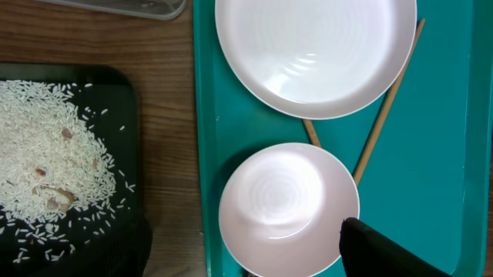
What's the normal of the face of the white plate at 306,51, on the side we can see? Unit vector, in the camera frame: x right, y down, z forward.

[0.12, 0.07, -0.99]

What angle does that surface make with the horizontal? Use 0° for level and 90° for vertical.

1 degree

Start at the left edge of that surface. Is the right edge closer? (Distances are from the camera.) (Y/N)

N

